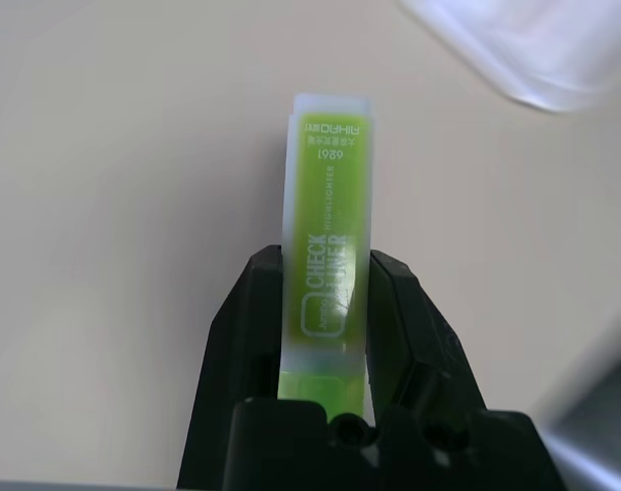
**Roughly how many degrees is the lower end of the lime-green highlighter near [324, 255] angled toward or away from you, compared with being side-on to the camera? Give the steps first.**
Ends: lower [319, 419]; upper [328, 94]
Axis, upper to lower (right, down, forward): [-0.03, 0.99, -0.10]
Result: 5 degrees toward

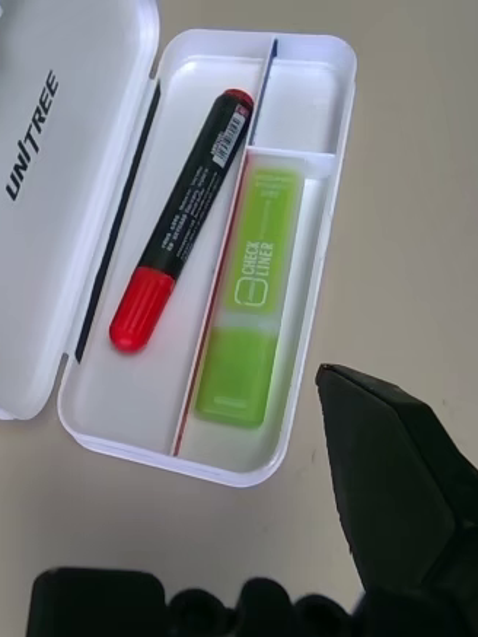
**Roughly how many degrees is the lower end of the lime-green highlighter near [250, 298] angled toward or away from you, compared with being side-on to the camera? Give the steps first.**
Ends: lower [226, 423]; upper [275, 167]
Axis, upper to lower (right, down, forward): [-0.17, 0.93, -0.34]
Result: 23 degrees toward

